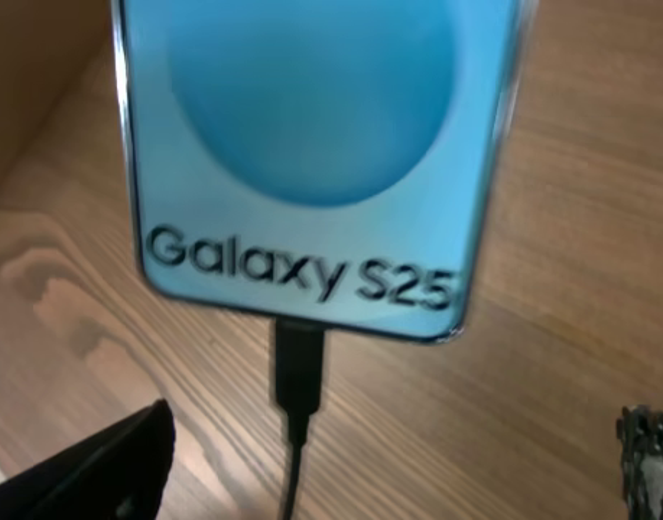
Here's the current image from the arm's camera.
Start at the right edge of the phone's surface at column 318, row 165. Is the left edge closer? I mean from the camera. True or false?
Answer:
false
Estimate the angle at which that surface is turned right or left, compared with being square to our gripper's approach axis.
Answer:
left by 5 degrees
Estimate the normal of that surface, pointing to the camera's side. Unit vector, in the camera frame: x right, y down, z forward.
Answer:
x=-0.23, y=0.30, z=-0.93
